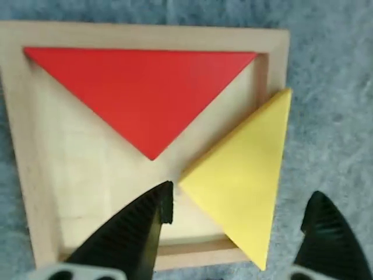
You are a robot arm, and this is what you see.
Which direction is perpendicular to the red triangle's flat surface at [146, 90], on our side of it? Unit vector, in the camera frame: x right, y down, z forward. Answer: [0.14, 0.26, -0.95]
